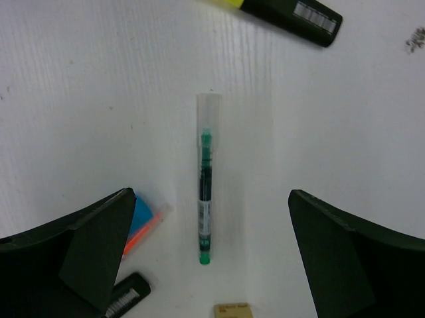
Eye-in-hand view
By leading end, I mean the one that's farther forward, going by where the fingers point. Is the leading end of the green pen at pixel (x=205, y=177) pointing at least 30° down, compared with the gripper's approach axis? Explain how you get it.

Ends: upper (x=207, y=93); lower (x=203, y=264)
Axis, lower to upper (right, down, forward): (0.03, -0.98, -0.18)
Fingers: (0.00, -0.76, 0.65)
Result: no

